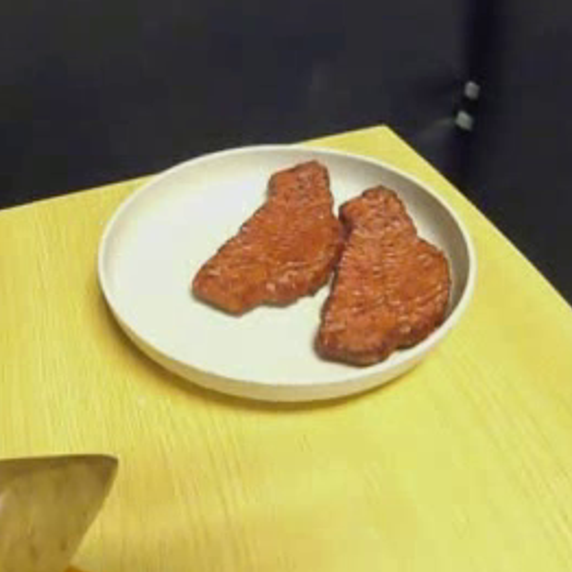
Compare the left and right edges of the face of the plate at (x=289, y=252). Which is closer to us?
right
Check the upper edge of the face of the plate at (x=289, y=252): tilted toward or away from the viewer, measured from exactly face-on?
away
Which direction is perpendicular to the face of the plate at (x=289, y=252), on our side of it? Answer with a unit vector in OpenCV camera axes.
x=-0.15, y=-0.67, z=-0.73
